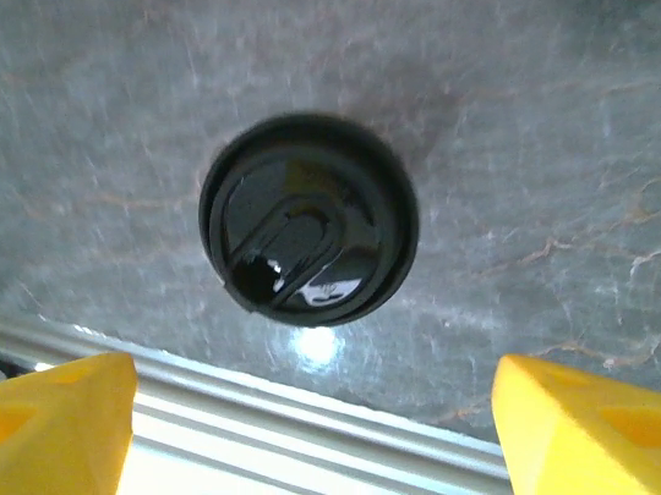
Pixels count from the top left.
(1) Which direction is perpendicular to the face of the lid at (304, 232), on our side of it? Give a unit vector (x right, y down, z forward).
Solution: x=-0.15, y=0.23, z=-0.96
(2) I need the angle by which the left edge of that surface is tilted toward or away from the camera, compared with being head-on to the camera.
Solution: 12° away from the camera
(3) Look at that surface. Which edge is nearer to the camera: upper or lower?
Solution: the upper edge
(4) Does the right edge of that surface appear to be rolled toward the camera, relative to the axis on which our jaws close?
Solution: yes
